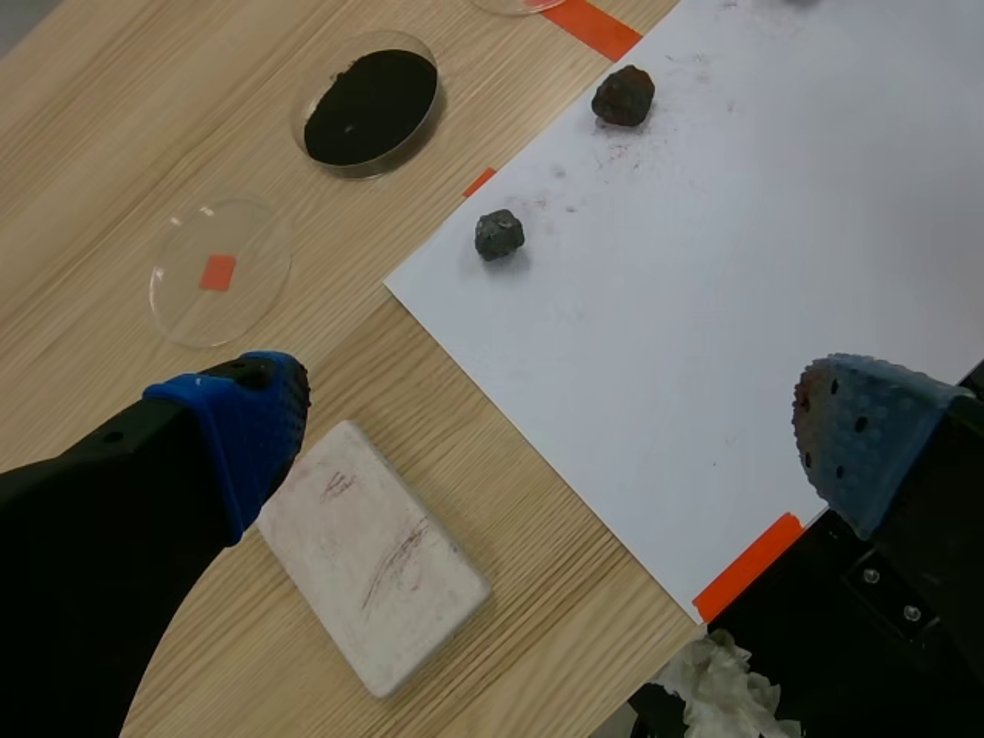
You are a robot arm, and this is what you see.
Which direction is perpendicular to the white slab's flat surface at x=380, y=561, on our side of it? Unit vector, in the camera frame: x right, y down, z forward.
x=-0.27, y=-0.31, z=-0.91
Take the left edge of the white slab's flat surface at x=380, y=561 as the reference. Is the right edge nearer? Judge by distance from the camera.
yes
